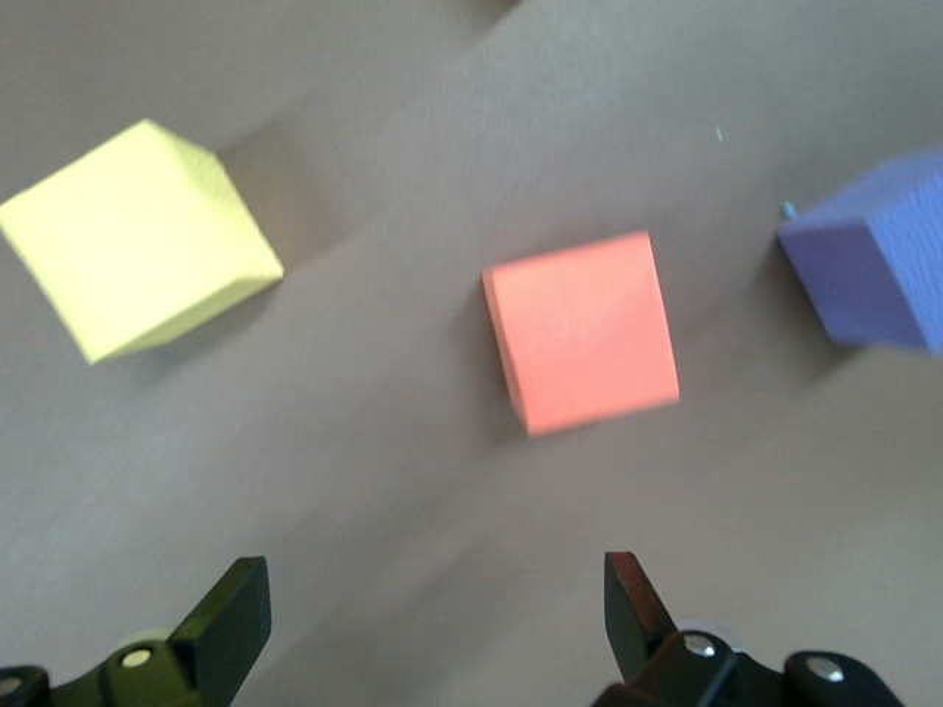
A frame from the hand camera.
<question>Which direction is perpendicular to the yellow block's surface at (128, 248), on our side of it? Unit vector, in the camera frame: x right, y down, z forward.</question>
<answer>(0.08, 0.15, -0.99)</answer>
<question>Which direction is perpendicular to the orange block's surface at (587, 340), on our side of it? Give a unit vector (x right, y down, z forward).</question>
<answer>(0.04, 0.12, -0.99)</answer>
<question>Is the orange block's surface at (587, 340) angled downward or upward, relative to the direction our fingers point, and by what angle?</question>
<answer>1 deg down.</answer>
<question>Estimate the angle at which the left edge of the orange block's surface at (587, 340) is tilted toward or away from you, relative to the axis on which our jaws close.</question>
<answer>2 deg toward.</answer>
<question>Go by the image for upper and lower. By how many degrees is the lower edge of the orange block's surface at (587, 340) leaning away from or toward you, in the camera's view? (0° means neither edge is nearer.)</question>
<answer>6 deg away.</answer>
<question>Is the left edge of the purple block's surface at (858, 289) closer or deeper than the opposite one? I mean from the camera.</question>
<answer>Deeper.</answer>
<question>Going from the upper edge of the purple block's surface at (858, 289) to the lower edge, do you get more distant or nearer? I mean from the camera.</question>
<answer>More distant.</answer>
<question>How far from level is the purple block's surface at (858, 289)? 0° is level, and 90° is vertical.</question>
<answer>88 deg.</answer>
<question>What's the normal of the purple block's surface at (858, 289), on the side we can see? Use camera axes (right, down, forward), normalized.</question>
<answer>(-0.86, 0.50, 0.00)</answer>
